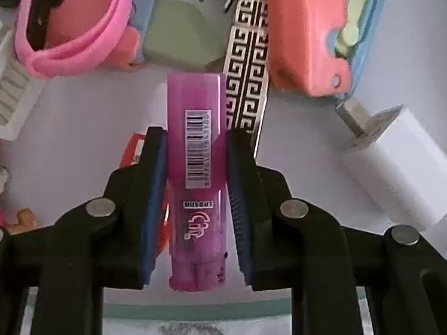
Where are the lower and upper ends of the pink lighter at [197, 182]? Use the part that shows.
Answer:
[198, 291] and [197, 72]
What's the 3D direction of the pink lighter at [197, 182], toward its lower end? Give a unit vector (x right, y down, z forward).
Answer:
x=0.01, y=0.99, z=0.10
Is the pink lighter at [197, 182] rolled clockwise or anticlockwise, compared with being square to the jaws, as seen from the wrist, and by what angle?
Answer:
0°
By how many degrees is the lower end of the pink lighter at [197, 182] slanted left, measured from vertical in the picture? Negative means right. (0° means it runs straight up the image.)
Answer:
0
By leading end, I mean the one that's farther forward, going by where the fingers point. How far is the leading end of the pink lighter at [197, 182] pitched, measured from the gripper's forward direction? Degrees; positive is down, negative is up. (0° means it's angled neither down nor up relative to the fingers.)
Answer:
-62
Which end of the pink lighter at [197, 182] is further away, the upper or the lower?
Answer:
lower
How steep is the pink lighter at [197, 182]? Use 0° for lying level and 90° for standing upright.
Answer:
4°
